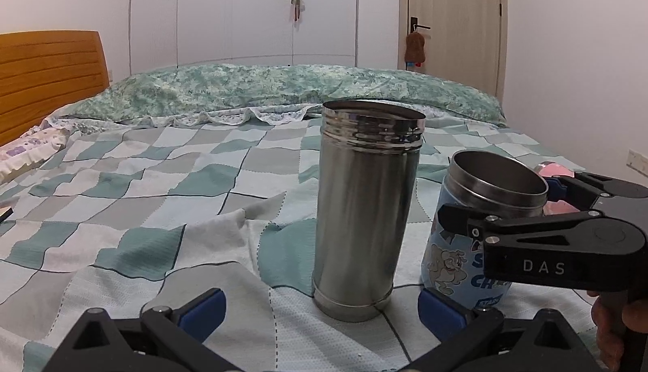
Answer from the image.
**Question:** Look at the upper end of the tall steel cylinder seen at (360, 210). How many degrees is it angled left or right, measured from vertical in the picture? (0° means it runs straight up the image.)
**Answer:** 8° right

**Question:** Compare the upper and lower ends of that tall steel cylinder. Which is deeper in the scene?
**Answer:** The lower end

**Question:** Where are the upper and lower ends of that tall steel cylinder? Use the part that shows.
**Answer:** (374, 99) and (343, 321)

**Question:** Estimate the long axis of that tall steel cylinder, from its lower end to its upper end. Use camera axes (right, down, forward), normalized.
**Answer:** [0.07, -0.92, -0.38]

